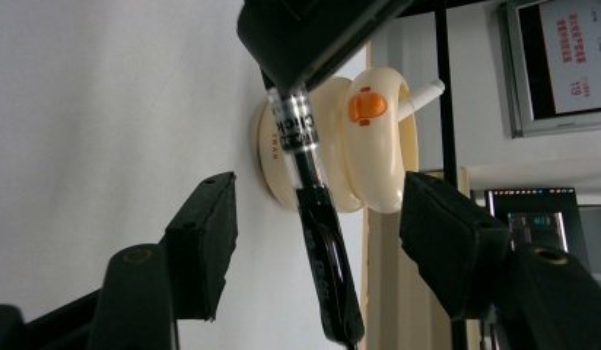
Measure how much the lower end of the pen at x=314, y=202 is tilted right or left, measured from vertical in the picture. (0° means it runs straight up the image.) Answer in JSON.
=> {"direction": "right", "degrees": 14}
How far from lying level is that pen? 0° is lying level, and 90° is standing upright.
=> 6°
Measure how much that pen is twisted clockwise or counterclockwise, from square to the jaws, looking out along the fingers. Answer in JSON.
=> {"direction": "counterclockwise", "degrees": 15}
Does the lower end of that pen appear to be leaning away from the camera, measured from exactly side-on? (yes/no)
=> Yes
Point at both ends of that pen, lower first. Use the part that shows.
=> x=349, y=348 and x=281, y=68
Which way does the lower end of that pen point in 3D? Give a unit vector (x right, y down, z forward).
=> (0.24, 0.97, 0.09)
